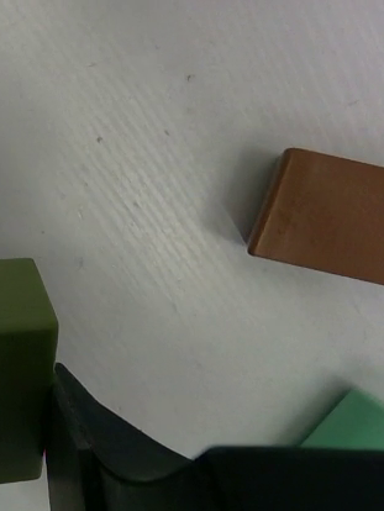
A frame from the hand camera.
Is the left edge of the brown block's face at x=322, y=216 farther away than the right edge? Nope
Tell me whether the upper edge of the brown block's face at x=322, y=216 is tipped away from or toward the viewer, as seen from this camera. Toward
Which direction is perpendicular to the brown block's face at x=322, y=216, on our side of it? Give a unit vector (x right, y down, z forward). x=0.23, y=0.25, z=-0.94
